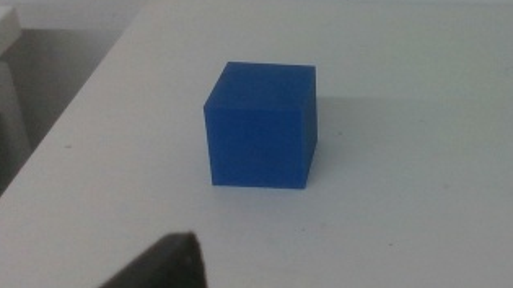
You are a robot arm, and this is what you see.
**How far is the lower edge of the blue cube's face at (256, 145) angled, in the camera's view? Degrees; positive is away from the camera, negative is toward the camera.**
40

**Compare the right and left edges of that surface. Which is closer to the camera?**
Right

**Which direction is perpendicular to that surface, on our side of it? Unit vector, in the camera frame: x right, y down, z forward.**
[-0.16, 0.64, -0.75]

